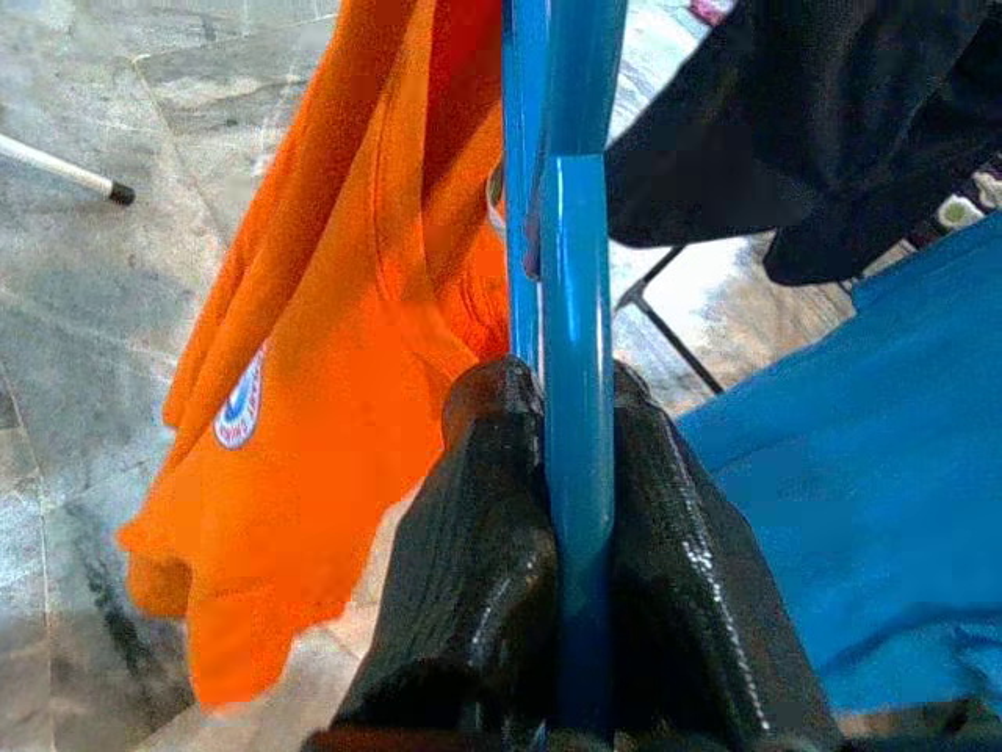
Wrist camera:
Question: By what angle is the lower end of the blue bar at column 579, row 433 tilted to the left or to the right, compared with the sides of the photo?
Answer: to the right by 2°

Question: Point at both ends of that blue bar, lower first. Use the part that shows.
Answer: column 588, row 736 and column 570, row 156

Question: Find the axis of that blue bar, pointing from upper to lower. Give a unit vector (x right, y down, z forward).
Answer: [0.03, 1.00, -0.01]

